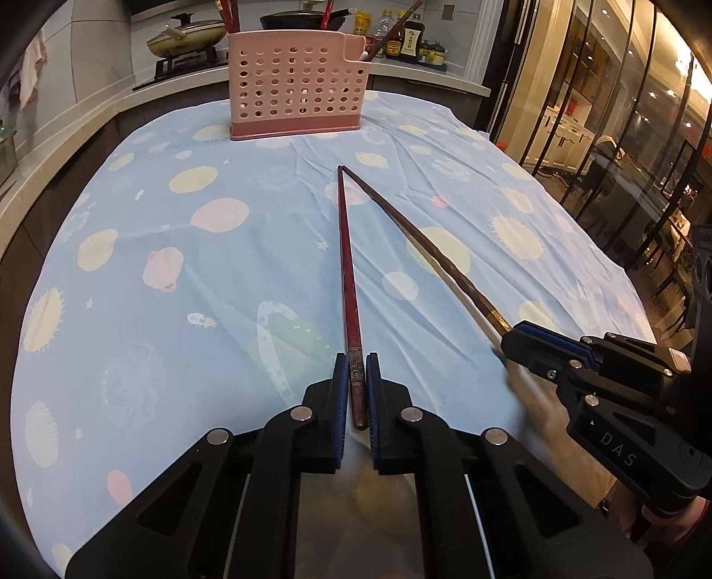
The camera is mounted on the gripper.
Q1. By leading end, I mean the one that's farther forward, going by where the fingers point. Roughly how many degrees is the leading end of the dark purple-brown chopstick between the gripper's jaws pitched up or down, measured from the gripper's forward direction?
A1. up by 36°

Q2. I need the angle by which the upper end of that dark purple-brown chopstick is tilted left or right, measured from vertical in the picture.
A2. left by 5°

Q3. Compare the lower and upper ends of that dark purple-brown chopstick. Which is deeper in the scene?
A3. the upper end

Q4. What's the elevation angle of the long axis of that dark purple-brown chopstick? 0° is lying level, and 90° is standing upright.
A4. 2°

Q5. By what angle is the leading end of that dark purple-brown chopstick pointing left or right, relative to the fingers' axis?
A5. left by 6°

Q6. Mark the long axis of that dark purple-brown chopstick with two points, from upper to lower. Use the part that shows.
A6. x=339, y=165 and x=361, y=429

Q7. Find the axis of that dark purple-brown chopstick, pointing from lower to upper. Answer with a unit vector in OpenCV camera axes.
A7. x=-0.08, y=-0.78, z=0.62

